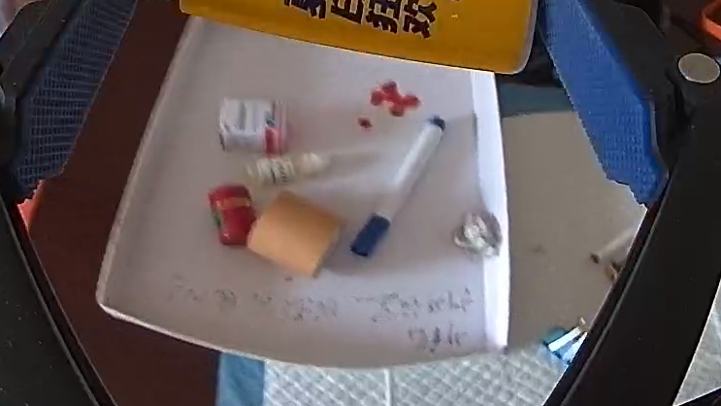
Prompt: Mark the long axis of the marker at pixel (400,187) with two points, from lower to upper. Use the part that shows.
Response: (357,256) and (441,117)

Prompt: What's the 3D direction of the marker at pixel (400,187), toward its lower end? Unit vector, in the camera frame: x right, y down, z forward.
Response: (-0.47, 0.78, -0.41)

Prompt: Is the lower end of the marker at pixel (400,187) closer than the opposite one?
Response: yes

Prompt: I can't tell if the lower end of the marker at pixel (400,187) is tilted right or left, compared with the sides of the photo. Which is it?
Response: left

